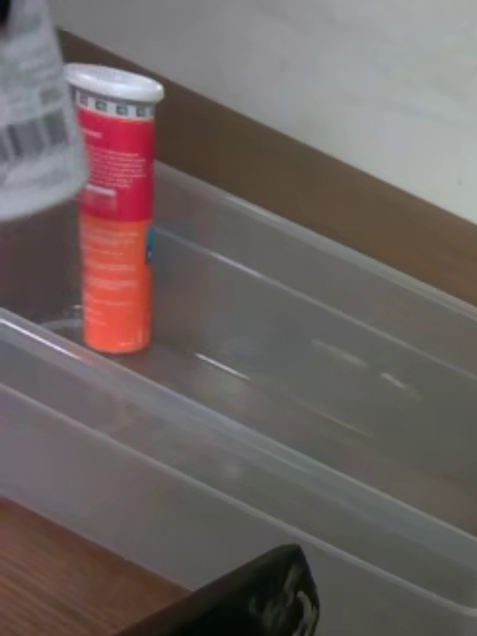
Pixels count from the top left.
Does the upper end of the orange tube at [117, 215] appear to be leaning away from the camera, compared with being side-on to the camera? no
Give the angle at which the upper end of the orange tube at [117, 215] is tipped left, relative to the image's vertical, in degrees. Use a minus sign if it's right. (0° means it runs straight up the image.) -1
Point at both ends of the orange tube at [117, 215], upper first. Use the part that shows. [121, 71] and [114, 353]
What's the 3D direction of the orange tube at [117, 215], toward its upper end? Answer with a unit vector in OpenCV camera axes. (0.10, -0.83, -0.54)
